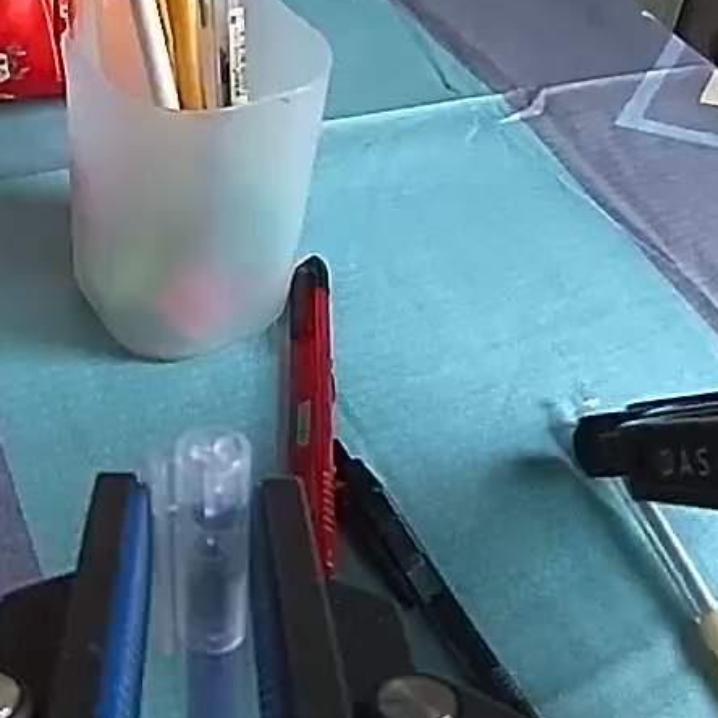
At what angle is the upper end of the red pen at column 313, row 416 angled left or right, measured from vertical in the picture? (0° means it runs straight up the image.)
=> left by 3°
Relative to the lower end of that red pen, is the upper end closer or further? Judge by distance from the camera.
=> further
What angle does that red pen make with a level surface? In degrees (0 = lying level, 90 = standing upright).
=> 1°
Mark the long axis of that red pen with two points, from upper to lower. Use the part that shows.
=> column 303, row 259 and column 321, row 573
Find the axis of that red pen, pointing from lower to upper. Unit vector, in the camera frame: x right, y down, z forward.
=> (-0.08, -0.76, 0.65)
